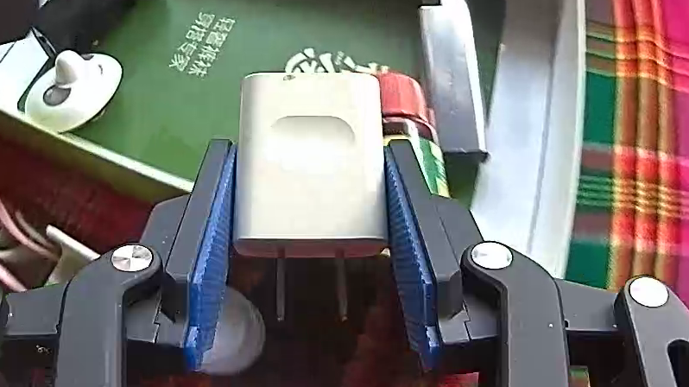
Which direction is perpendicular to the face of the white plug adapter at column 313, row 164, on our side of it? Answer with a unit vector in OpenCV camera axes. (0.06, -0.23, -0.97)
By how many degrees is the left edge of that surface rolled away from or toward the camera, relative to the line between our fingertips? 1 degree away
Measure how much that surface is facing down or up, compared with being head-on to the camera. 16 degrees up
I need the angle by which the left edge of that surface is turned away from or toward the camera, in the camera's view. 1 degree toward
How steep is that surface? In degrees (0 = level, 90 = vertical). 11 degrees
